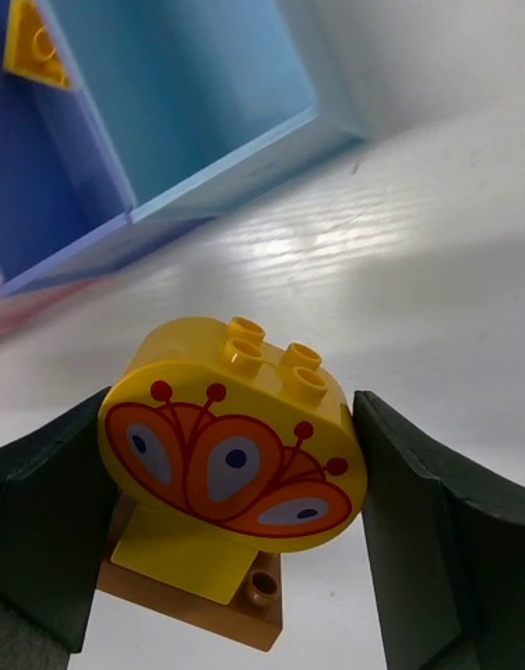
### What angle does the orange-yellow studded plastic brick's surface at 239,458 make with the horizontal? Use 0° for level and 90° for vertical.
21 degrees

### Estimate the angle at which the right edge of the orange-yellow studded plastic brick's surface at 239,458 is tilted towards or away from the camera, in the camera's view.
6 degrees towards the camera

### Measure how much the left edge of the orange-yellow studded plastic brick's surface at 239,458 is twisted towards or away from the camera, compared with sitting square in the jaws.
3 degrees away from the camera

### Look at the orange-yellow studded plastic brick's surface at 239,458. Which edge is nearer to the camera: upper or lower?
the upper edge

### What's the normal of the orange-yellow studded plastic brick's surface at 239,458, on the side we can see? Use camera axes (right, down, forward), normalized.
[-0.05, 0.38, -0.92]

